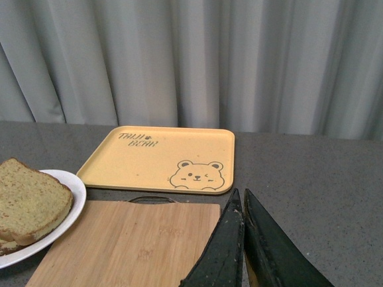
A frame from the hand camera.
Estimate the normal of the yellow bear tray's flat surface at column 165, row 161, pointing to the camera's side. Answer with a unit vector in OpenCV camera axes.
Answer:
x=-0.05, y=-0.85, z=-0.52
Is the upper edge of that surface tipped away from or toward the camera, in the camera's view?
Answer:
away
